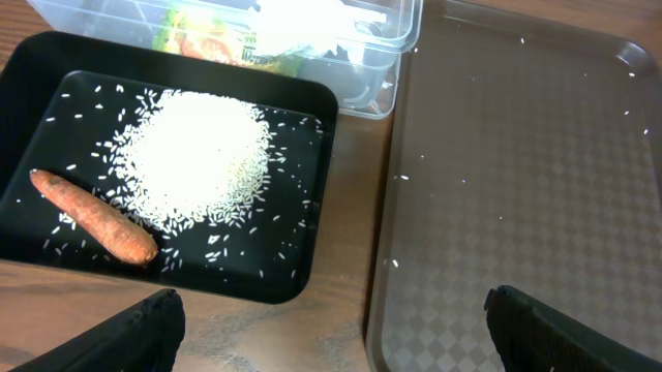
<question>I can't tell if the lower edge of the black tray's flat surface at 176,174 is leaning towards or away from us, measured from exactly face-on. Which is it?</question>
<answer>Towards us.</answer>
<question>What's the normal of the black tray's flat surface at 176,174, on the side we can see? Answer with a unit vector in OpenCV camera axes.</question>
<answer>[0.10, -0.32, -0.94]</answer>
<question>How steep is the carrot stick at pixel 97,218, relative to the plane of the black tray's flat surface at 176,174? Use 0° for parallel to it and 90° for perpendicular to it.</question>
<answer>6°.</answer>
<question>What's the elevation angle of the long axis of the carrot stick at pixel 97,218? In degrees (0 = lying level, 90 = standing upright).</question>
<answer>6°.</answer>
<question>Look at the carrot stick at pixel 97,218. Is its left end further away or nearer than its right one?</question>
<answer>Further away.</answer>
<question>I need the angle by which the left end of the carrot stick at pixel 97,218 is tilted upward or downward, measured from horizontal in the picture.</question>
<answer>Upward by 36°.</answer>
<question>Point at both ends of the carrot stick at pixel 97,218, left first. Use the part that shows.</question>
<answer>32,172 and 152,258</answer>
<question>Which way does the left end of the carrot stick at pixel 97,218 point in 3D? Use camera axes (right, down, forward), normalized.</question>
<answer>[-0.85, -0.50, 0.19]</answer>
